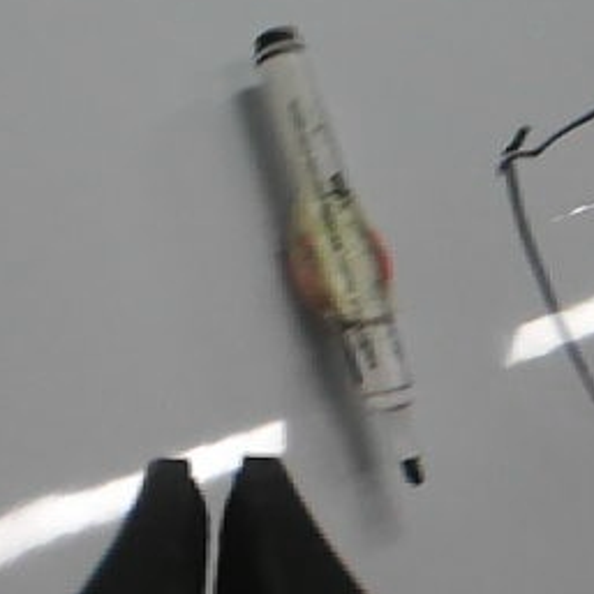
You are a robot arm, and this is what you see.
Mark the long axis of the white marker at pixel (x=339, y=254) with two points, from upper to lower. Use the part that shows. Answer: (x=268, y=30) and (x=413, y=485)
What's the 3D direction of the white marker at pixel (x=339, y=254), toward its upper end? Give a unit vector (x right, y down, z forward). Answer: x=-0.29, y=-0.95, z=0.13
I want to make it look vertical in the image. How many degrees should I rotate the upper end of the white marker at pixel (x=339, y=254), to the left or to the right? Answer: turn it 18 degrees to the right
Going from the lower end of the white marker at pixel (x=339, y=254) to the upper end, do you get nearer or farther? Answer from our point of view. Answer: farther
